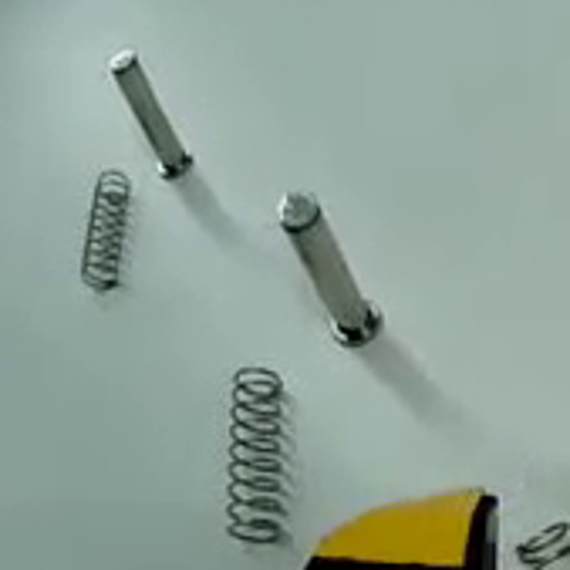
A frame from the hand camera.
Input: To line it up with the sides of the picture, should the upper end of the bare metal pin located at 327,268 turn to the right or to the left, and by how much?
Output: Turn it 26° to the right
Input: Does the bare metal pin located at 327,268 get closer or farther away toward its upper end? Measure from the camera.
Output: Closer
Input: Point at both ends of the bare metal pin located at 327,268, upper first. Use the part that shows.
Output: 291,193 and 365,342
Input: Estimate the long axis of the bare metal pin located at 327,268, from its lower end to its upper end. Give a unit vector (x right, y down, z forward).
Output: (-0.34, -0.57, -0.75)
